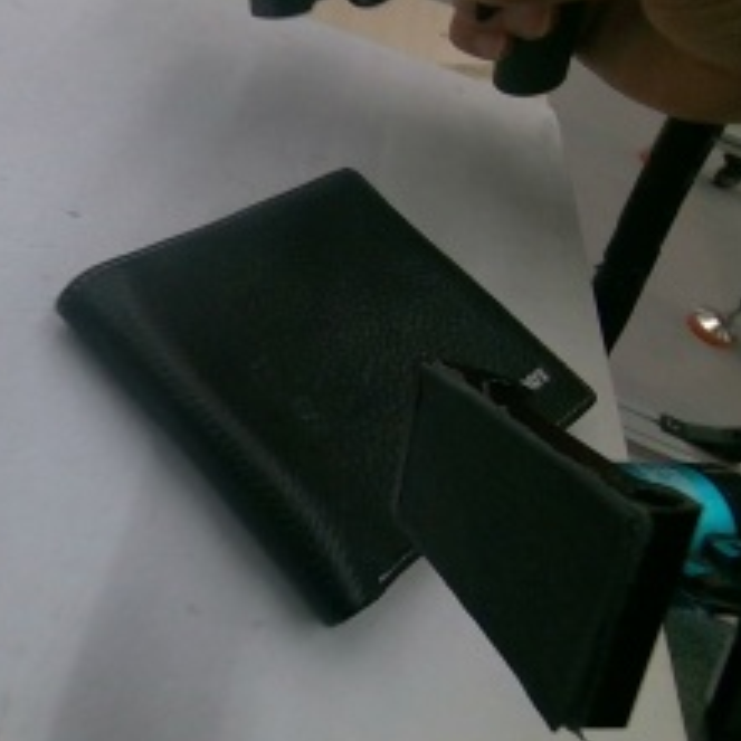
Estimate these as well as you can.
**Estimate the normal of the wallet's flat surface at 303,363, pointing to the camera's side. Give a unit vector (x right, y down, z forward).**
[0.47, -0.57, -0.68]

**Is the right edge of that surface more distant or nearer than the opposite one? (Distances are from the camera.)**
More distant.

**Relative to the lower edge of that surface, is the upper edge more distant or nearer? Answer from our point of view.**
More distant.

